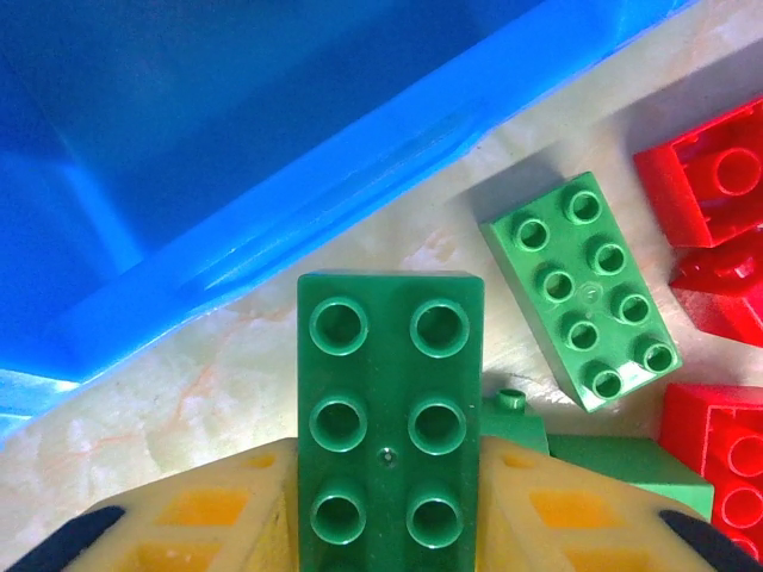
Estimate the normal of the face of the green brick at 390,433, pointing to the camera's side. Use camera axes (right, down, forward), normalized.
[-0.05, 0.05, -1.00]
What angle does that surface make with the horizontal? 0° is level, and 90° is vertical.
6°
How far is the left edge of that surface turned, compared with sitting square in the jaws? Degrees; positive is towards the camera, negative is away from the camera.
-2
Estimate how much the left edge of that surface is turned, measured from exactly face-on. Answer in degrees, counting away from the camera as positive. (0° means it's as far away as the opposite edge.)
2
